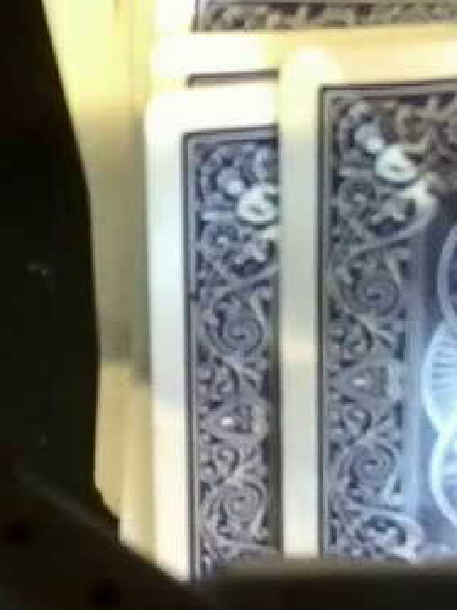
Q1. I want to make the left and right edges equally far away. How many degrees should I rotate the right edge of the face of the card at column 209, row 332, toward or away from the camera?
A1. turn it toward the camera by 13 degrees

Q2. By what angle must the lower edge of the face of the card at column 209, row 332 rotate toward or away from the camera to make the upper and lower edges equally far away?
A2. turn it toward the camera by 26 degrees

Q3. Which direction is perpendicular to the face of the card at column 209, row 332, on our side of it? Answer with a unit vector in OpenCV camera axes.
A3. x=0.21, y=0.41, z=-0.89

